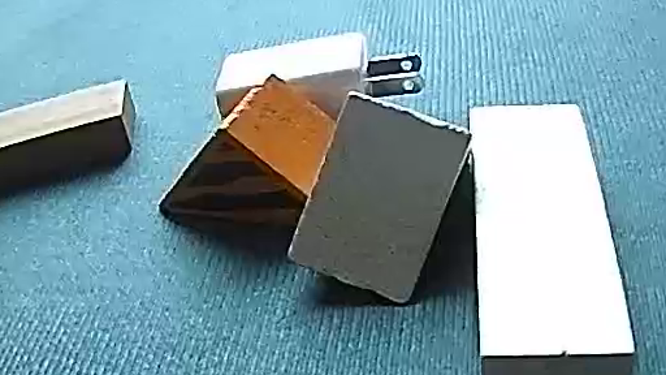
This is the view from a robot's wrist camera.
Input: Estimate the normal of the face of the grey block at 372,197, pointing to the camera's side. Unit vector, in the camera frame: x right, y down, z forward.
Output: x=-0.09, y=-0.10, z=-0.99
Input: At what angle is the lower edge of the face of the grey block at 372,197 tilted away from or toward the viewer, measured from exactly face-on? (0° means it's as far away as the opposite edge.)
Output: toward by 5 deg
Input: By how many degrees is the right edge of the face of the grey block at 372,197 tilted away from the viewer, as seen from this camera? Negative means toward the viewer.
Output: -2
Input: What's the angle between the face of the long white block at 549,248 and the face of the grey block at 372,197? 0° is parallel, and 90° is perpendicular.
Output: 48 deg
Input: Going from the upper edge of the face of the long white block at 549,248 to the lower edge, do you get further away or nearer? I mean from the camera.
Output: nearer
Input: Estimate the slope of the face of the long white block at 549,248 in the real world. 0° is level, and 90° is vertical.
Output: 1 deg
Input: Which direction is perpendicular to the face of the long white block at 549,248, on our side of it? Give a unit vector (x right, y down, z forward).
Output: x=-0.17, y=-0.81, z=-0.57
